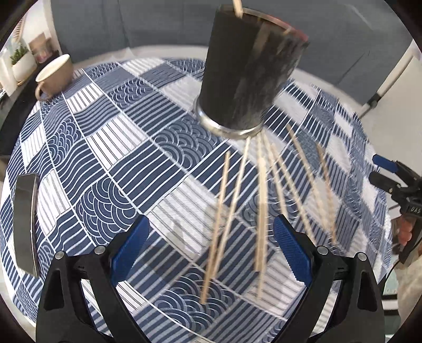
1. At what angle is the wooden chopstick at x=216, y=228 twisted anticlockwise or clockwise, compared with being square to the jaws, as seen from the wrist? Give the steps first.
Ends: upper x=228, y=150; lower x=202, y=304
Axis, lower to upper (right, down, forward): [0.17, -0.89, 0.42]
Fingers: [-0.01, -0.26, 0.96]
Result: Clockwise by 13 degrees
